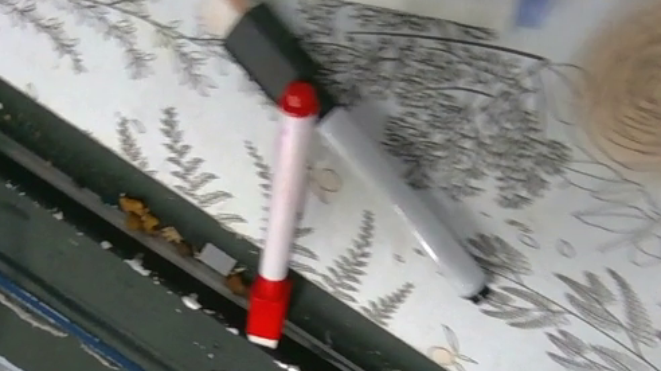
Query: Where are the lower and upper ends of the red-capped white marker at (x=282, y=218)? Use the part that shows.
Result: (x=261, y=346) and (x=304, y=82)
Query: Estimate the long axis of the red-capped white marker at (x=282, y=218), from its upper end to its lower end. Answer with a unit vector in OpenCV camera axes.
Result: [-0.18, 0.76, 0.63]
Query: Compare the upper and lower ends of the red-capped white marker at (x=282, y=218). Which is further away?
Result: Lower.
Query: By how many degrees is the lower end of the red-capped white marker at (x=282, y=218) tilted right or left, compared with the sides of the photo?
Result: 9 degrees left.
